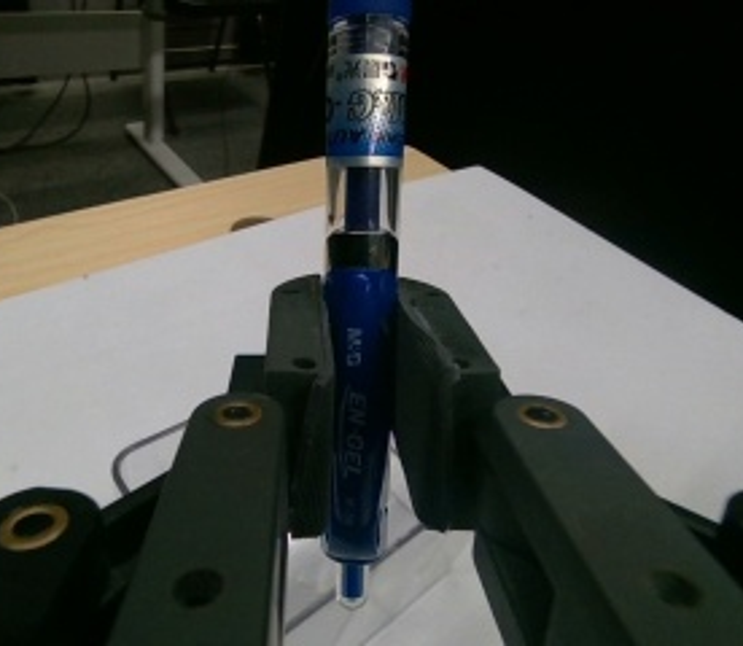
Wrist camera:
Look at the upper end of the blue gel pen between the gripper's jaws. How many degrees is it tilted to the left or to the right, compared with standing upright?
to the left by 19°
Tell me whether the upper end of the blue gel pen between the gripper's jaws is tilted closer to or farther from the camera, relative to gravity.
farther from the camera
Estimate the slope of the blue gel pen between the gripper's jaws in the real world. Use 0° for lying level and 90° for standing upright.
53°
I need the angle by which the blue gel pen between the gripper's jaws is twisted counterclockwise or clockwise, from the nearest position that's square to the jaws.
clockwise by 1°
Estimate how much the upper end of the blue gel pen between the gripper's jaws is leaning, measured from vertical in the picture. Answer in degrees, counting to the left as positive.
-1
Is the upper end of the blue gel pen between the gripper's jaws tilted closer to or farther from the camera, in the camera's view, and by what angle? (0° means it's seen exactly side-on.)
closer to the camera by 6°
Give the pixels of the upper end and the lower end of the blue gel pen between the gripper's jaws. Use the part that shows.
(370, 0) and (355, 607)
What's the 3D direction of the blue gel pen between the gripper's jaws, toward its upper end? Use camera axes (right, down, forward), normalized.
[0.03, -0.99, -0.10]
